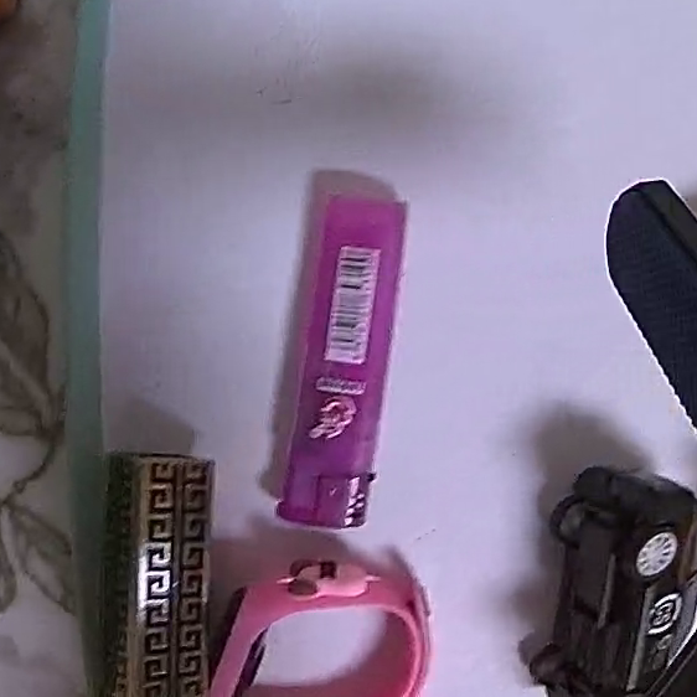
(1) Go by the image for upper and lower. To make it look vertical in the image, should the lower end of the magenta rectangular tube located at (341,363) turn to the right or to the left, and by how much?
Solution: turn it 7° right
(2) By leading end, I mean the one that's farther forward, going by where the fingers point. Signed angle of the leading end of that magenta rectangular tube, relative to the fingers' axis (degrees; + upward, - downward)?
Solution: 54
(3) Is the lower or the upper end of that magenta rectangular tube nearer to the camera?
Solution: upper
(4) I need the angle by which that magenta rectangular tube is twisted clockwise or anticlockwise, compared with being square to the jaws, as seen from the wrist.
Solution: 8° clockwise
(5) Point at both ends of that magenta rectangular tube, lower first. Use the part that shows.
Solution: (319,527) and (360,196)
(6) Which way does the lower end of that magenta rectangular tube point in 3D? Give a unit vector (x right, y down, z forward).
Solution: [-0.11, 0.99, 0.13]
